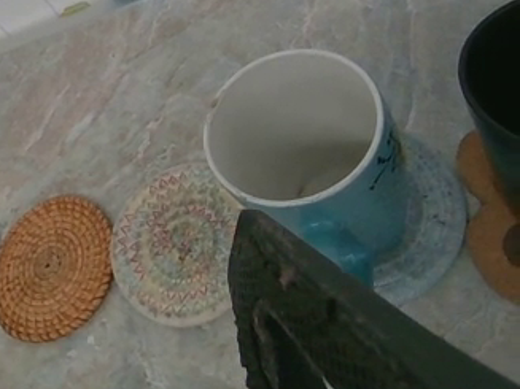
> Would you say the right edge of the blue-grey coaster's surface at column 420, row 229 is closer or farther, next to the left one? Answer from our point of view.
Closer
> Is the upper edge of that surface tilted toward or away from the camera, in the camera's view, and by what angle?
Away by 22°
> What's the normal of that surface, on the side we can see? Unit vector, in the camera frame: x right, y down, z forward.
x=-0.34, y=-0.41, z=-0.85
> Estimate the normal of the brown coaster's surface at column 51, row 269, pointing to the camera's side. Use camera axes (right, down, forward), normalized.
x=-0.34, y=-0.44, z=-0.83
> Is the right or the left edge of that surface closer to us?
Right
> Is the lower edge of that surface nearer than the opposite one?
Yes
